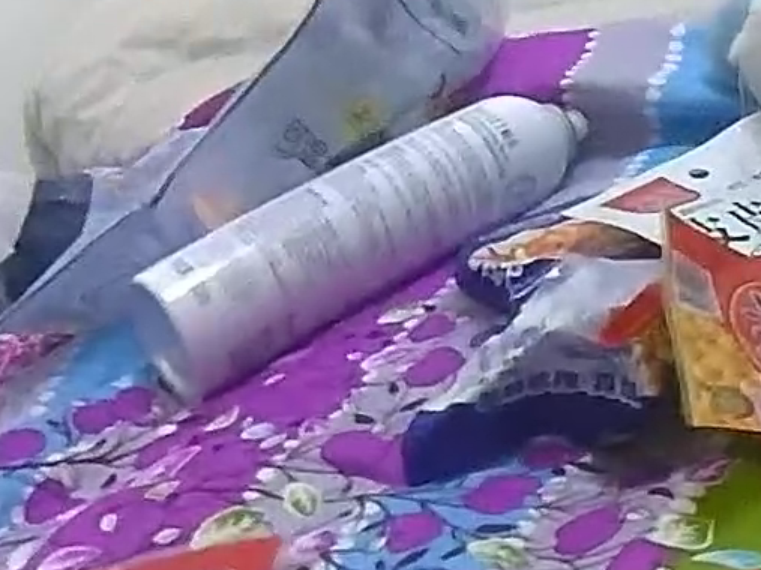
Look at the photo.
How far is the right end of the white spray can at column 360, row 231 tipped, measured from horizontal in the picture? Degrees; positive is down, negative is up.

-29

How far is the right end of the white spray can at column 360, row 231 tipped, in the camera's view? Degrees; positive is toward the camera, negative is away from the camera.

-29

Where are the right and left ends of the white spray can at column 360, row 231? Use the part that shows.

column 582, row 119 and column 148, row 360

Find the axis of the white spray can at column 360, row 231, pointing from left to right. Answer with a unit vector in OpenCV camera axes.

x=0.78, y=-0.44, z=0.45

